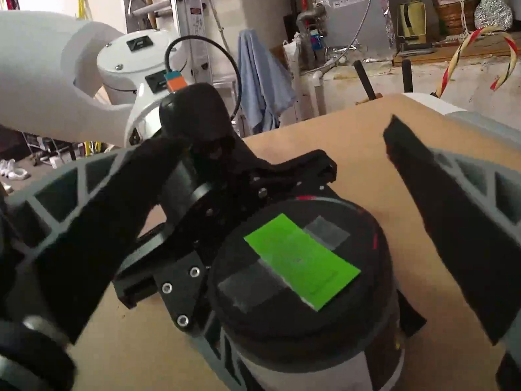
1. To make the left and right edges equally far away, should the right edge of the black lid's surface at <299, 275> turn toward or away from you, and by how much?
turn it 17 deg away from me
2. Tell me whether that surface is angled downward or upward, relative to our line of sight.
up
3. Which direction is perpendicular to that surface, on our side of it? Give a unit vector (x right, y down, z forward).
x=-0.29, y=-0.77, z=-0.57
